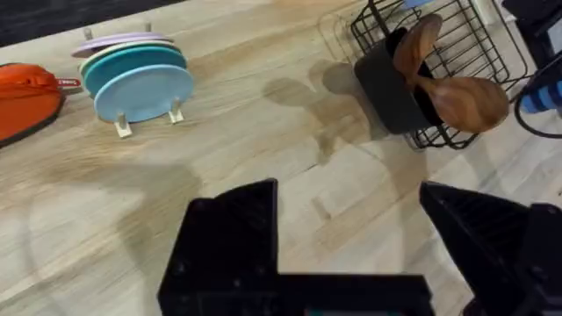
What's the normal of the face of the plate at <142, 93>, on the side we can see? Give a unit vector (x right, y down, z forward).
x=0.44, y=0.88, z=-0.20
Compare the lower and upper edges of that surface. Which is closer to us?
The upper edge
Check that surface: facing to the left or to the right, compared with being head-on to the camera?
To the right
